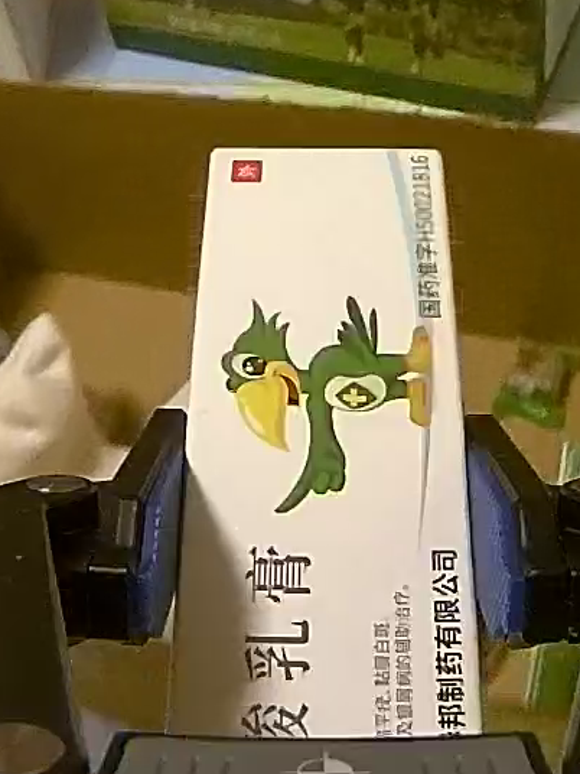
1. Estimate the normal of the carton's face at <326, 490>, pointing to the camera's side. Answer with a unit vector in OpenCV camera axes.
[-0.05, -0.46, -0.89]
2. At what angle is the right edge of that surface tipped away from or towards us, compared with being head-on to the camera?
1 deg towards
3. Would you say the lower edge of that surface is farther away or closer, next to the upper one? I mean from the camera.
closer
